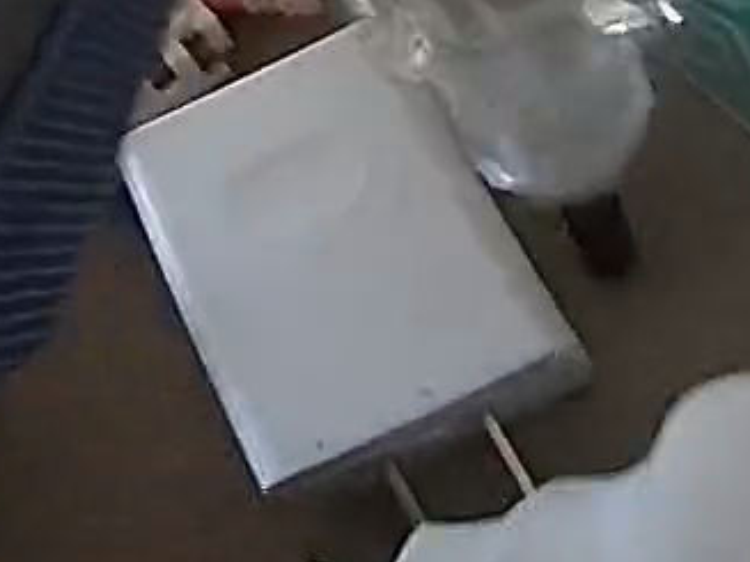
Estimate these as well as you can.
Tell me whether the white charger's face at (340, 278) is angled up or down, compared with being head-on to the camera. Up.
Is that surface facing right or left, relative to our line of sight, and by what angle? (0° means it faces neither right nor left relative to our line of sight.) 15° left.
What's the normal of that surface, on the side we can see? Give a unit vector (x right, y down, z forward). (-0.24, -0.25, -0.94)
